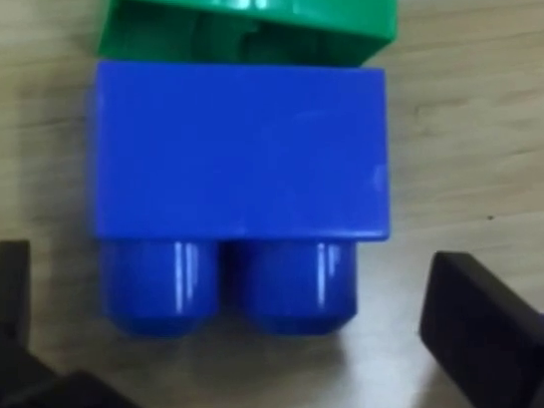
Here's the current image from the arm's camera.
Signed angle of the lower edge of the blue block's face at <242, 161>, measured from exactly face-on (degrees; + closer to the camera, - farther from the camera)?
6
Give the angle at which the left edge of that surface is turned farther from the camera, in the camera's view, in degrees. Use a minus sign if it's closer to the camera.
-17
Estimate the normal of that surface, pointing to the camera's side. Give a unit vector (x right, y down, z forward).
[0.34, -0.04, -0.94]
